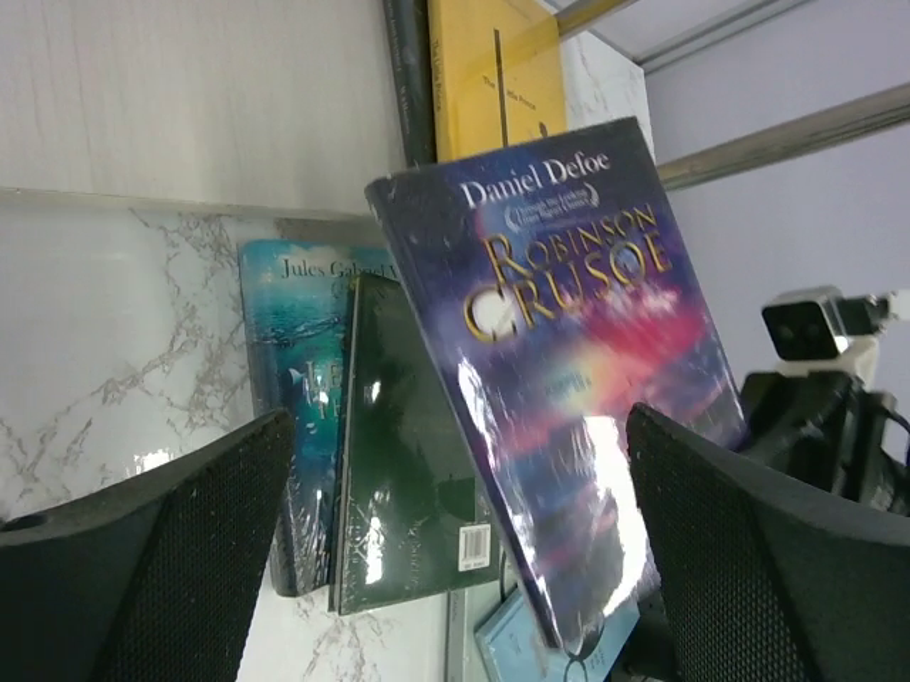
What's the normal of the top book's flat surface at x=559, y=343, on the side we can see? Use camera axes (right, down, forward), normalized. (0.37, -0.11, -0.92)
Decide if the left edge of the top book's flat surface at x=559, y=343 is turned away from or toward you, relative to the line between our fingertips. toward me
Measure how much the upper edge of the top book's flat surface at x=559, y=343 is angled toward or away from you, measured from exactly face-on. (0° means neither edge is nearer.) 7° away from me
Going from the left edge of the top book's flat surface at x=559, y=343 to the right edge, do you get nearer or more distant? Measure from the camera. more distant
